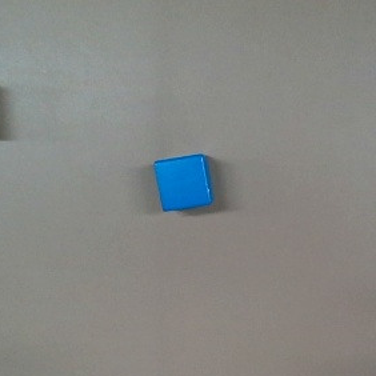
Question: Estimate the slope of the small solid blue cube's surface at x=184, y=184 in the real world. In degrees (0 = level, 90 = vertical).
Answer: 2 degrees

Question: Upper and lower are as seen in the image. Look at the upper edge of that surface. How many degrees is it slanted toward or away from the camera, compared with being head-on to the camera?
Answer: toward the camera by 1 degree

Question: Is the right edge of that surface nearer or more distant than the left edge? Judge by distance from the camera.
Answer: nearer

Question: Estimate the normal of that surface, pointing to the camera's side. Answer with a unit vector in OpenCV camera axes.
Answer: [-0.14, 0.02, -0.99]

